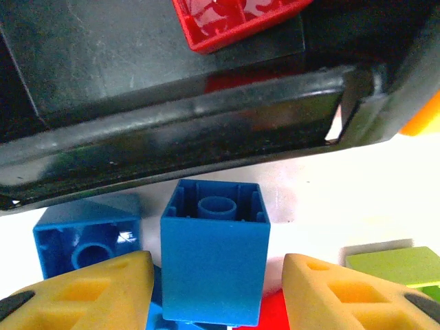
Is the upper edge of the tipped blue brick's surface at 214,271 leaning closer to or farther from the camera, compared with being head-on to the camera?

Closer to the camera.

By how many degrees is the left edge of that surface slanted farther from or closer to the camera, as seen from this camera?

Farther from the camera by 5 deg.

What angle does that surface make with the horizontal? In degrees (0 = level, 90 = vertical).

9 deg.

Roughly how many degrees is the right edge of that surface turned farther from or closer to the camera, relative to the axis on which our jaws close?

Closer to the camera by 4 deg.

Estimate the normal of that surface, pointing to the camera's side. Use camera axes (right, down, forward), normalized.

x=-0.06, y=0.19, z=-0.98

